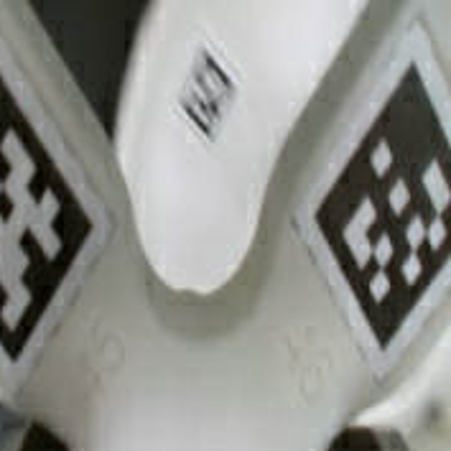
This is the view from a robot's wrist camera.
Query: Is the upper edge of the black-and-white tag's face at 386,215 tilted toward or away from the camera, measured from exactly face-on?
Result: toward the camera
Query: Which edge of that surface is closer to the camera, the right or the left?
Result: the left edge
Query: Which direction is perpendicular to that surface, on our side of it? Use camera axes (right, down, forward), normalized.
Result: [0.14, 0.32, -0.94]
